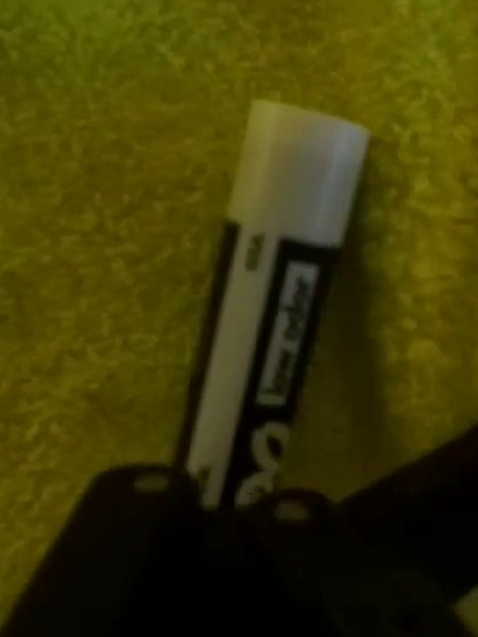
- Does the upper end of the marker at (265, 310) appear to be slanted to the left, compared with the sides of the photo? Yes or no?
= No
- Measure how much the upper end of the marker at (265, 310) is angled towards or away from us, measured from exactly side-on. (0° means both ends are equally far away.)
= Towards by 7 degrees
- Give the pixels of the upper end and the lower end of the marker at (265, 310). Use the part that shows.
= (312, 112) and (218, 509)
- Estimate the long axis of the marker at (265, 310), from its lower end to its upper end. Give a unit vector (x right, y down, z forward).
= [0.23, -0.97, -0.13]
